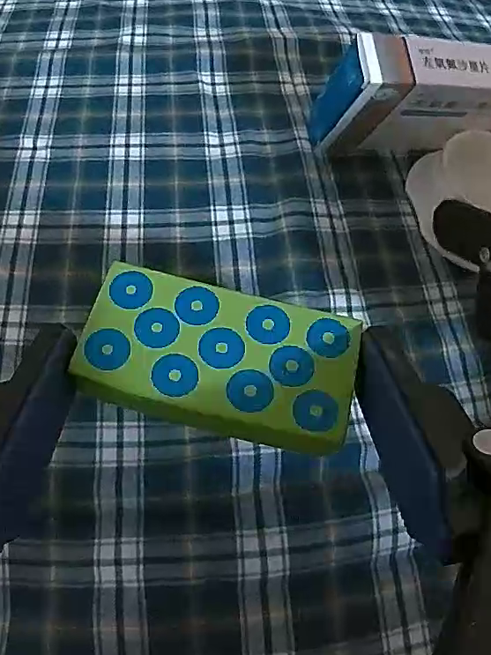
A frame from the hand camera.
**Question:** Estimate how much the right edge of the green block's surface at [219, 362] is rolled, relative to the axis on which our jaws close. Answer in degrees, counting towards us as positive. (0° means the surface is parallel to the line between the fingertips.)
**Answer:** -1

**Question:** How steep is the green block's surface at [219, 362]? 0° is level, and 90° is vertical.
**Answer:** 3°

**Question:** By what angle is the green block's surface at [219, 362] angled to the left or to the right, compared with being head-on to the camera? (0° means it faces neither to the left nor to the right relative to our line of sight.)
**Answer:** Right by 2°

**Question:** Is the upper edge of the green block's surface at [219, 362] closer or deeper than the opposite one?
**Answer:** Deeper

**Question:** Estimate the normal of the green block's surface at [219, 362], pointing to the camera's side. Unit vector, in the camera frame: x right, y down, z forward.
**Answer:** x=0.08, y=-0.42, z=-0.90

